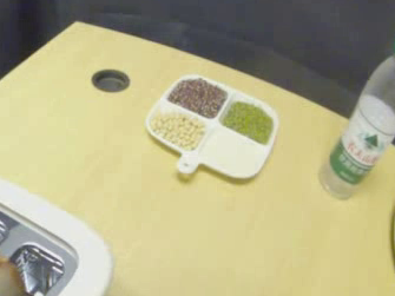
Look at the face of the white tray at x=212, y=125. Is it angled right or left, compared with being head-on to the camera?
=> Right.
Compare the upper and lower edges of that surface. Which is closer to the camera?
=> Lower.
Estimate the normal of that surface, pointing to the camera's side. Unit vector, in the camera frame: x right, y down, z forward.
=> x=0.24, y=-0.65, z=-0.72
